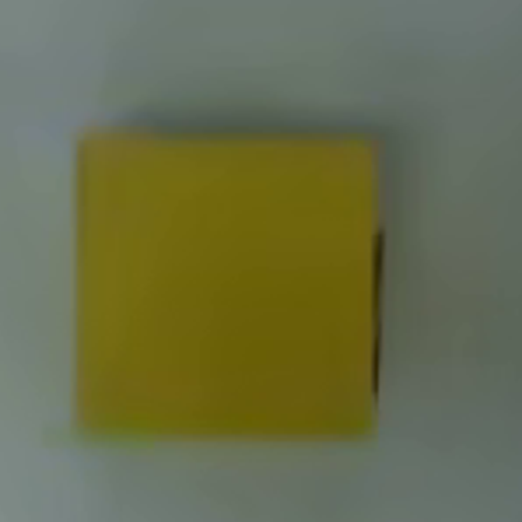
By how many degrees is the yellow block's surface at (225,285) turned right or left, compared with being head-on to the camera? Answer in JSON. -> {"direction": "right", "degrees": 3}
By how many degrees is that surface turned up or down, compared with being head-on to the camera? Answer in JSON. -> {"direction": "none", "degrees": 0}
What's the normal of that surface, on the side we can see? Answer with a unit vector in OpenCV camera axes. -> (0.06, -0.01, -1.00)
